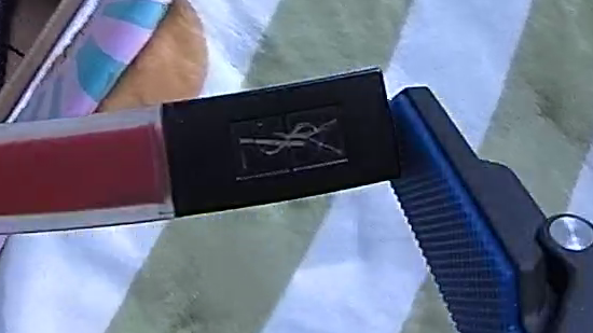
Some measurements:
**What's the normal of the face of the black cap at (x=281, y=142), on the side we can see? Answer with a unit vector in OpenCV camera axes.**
[0.09, -0.01, -1.00]

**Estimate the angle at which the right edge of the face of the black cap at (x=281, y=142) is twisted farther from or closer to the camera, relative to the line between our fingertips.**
Closer by 7 degrees

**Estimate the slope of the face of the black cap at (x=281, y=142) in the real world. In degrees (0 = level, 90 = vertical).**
5 degrees

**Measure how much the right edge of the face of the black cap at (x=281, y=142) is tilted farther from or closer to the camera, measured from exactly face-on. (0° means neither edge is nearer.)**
Farther by 4 degrees

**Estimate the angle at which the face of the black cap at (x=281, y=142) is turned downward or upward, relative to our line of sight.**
Up by 3 degrees

